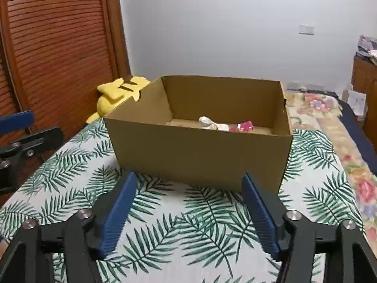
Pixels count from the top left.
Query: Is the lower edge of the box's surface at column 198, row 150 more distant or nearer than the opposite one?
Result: more distant
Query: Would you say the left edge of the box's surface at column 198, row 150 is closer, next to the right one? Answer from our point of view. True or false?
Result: false
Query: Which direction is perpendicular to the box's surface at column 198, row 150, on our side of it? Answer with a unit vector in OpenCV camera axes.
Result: [-0.32, 0.60, -0.74]
